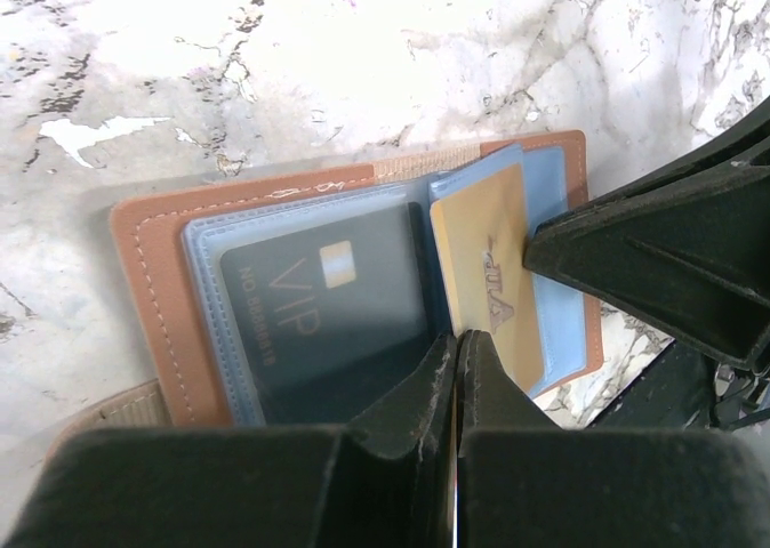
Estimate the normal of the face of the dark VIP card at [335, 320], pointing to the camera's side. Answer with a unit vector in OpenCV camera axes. x=0.49, y=0.13, z=-0.86
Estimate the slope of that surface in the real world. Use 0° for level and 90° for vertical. 2°
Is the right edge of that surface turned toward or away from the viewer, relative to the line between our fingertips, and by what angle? away by 41°
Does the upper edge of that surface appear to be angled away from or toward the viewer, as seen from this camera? toward
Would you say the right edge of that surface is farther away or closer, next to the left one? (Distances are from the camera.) farther away
